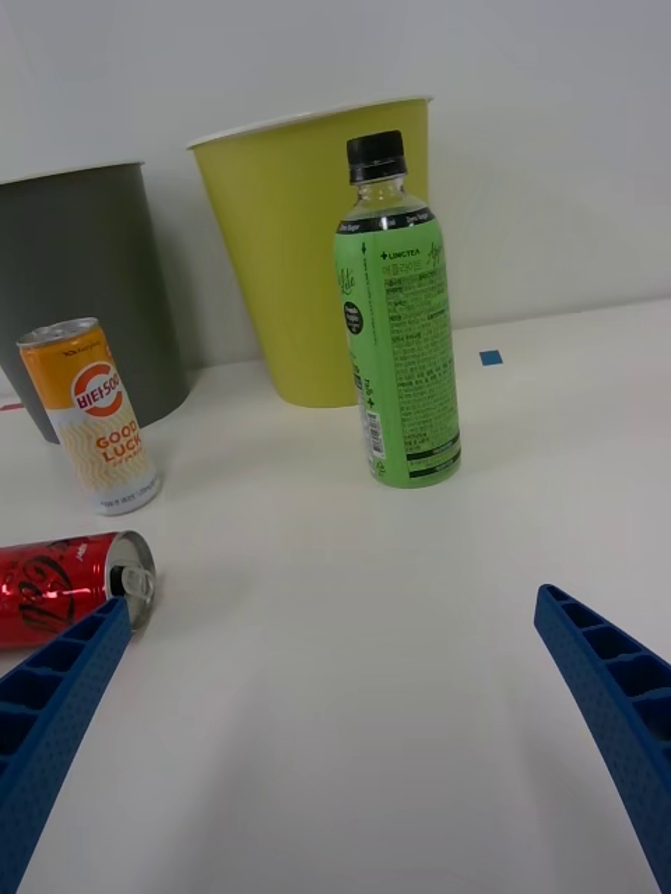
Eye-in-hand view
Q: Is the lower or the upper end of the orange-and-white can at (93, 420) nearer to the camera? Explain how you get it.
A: Ends: upper (52, 325); lower (131, 510)
Axis, lower to upper (right, down, forward): x=-0.18, y=-0.87, z=-0.46
Result: upper
